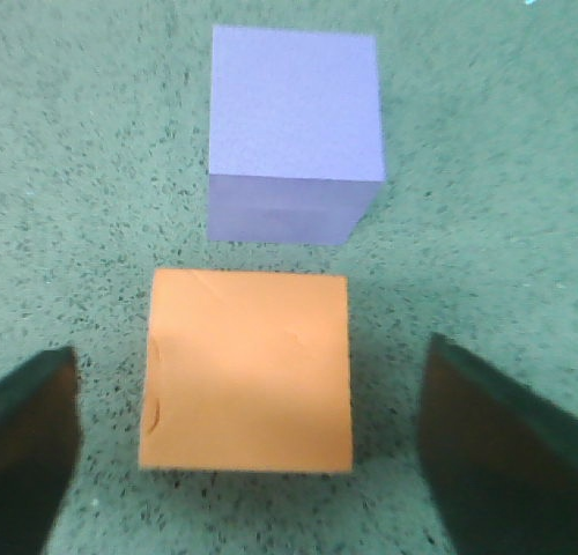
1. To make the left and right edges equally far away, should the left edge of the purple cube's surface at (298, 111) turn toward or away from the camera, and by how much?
turn it 9° away from the camera
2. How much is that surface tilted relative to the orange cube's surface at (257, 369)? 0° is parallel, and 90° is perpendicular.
2°
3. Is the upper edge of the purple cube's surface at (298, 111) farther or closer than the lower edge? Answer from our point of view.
farther
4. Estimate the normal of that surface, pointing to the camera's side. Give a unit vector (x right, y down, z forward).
[0.12, -0.30, -0.95]
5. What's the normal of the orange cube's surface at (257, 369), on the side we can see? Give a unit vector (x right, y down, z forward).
[0.13, -0.33, -0.94]
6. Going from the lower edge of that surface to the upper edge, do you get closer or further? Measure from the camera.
further
